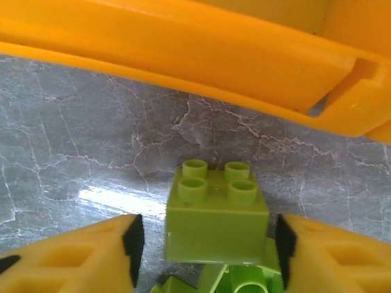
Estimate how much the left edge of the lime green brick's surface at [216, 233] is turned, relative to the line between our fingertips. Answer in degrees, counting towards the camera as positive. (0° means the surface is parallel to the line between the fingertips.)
-4
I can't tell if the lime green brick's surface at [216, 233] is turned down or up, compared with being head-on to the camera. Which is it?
Down
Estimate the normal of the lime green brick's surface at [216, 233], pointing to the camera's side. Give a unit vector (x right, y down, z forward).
(-0.12, 0.25, -0.96)
